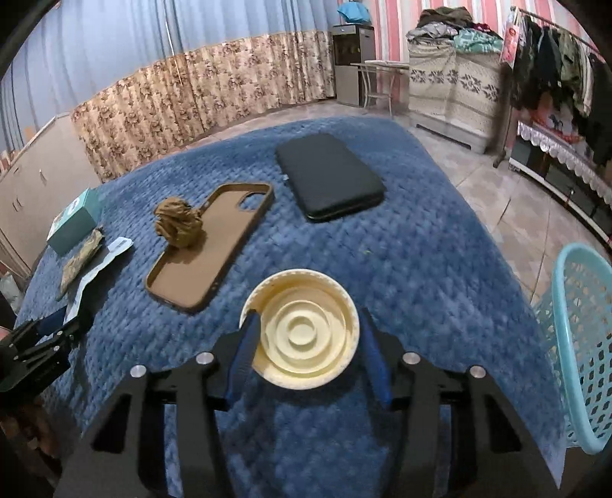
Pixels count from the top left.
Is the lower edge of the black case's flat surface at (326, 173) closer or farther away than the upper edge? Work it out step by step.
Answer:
Normal (right, down, forward): (-0.16, -0.61, -0.78)
Result: Closer
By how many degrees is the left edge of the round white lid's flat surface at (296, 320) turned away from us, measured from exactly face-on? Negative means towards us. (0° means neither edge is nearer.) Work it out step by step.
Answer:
Normal (right, down, forward): (-0.12, -0.43, -0.89)
Result: 9
